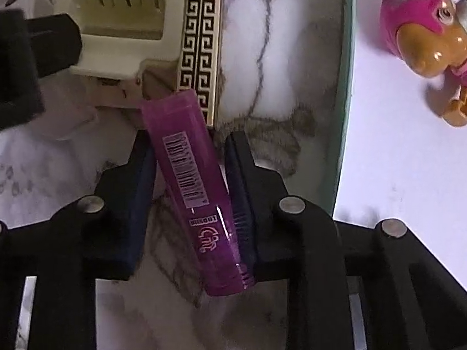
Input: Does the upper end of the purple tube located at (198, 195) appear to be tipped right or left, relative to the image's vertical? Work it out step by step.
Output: Ends: upper (166, 95); lower (233, 293)
Result: Left.
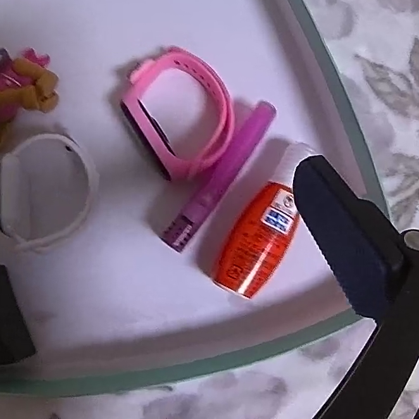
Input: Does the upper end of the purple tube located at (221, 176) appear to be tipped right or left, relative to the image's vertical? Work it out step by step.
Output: Ends: upper (268, 103); lower (169, 246)
Result: Right.
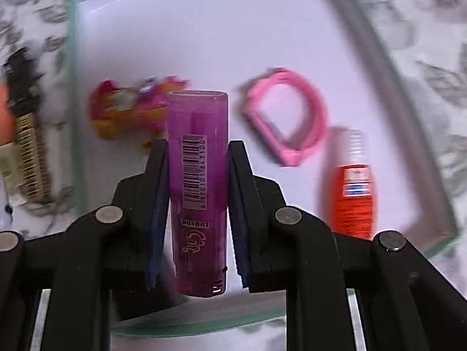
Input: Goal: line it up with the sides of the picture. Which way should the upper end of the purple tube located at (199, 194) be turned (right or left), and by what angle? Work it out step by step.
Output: Ends: upper (198, 90); lower (200, 296)
Result: 0°.
